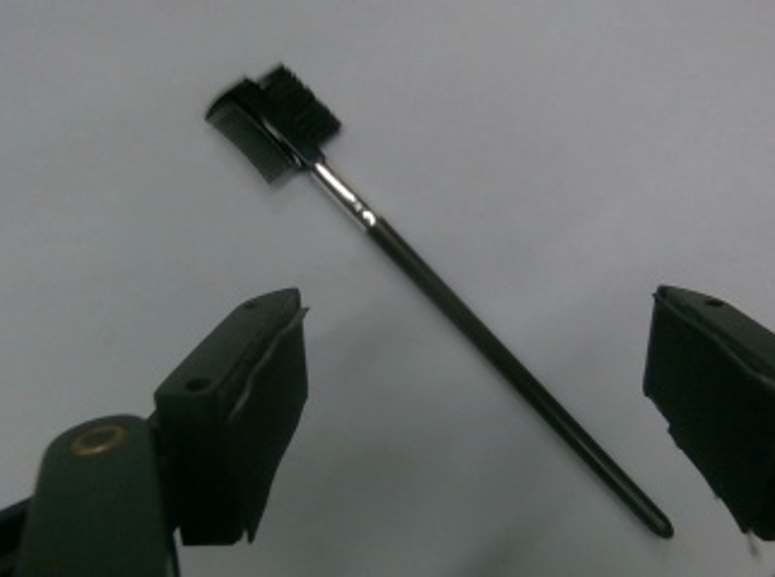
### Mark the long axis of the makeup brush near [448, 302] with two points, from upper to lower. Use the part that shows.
[237, 80] and [670, 535]

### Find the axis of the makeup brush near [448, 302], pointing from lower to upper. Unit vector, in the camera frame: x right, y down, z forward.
x=-0.69, y=-0.72, z=0.02

